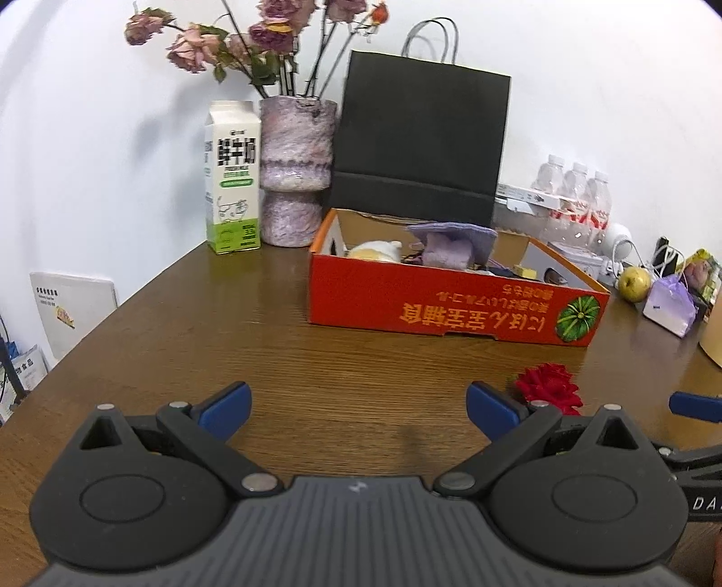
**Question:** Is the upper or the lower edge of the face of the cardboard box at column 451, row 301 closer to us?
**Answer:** Upper.

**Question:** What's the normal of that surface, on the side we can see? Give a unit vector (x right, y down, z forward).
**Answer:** (-0.02, 0.46, -0.89)

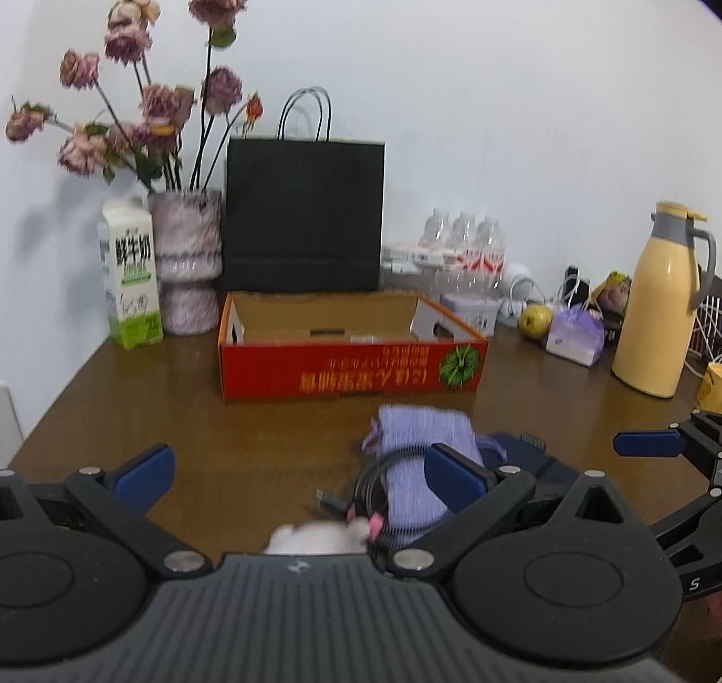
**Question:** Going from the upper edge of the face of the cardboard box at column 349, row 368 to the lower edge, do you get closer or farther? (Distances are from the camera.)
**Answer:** Farther.

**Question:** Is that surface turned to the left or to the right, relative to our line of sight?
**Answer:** Right.

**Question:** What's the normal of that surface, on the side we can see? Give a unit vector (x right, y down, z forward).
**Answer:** (0.26, 0.40, -0.88)

